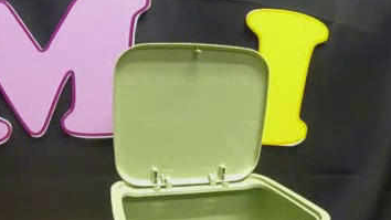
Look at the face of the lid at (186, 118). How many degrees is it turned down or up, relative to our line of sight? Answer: 12° down
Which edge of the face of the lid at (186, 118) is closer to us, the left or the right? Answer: the left edge
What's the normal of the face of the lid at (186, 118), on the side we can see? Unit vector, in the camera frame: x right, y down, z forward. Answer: [0.28, 0.18, -0.94]
